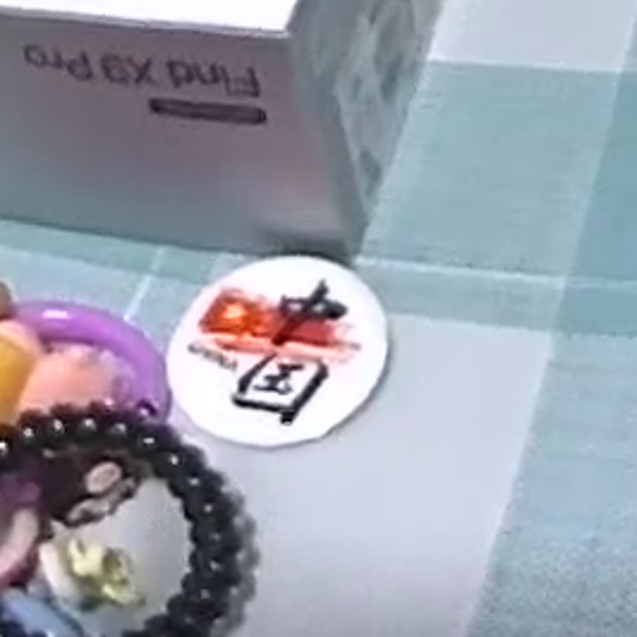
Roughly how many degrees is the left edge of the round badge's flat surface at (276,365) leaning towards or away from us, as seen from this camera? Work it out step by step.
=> Normal (right, down, forward): [-0.27, -0.52, -0.81]
Result: away from us by 19°
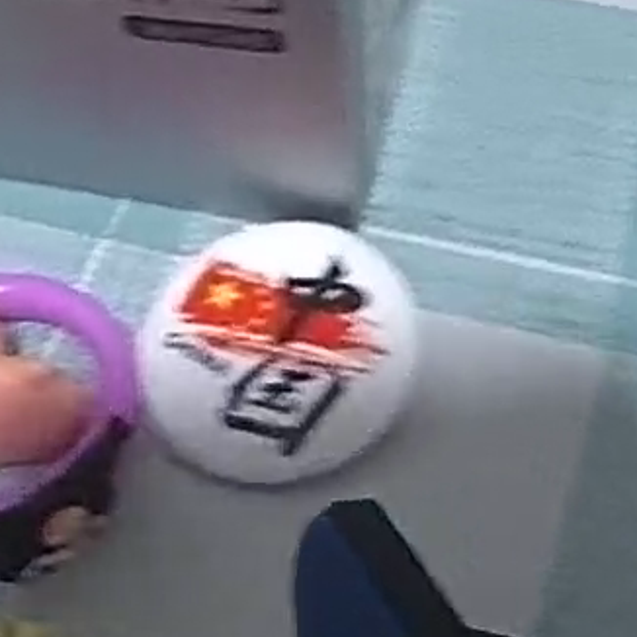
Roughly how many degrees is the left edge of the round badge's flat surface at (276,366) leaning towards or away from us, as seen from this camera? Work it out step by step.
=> Normal (right, down, forward): [-0.13, -0.46, -0.88]
Result: away from us by 10°
